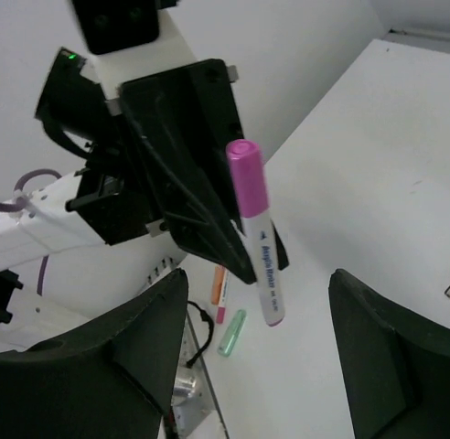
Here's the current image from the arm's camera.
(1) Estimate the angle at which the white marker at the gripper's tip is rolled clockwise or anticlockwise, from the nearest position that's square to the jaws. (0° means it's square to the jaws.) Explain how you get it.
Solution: Ends: upper 242,139; lower 276,325
Axis, lower to upper (right, down, forward): x=-0.19, y=-0.73, z=-0.66
Fingers: x=0.06, y=-0.75, z=0.66
Result: 7 degrees anticlockwise.
